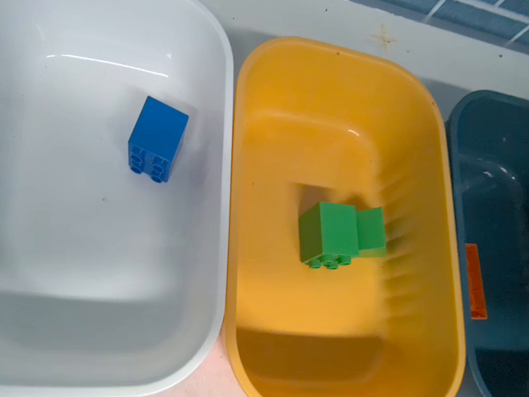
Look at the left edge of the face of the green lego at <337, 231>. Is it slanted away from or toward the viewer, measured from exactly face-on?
toward the viewer

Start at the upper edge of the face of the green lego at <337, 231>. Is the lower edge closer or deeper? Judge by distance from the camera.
closer

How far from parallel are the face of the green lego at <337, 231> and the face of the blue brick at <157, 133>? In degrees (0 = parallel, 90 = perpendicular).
2°

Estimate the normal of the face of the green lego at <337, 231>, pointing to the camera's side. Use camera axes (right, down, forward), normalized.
[0.31, -0.34, -0.89]

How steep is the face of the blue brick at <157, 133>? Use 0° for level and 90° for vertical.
1°

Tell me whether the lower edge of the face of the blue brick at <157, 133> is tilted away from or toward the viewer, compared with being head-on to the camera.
toward the viewer

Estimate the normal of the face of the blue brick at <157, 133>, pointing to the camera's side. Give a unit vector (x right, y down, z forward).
[0.33, -0.35, -0.88]

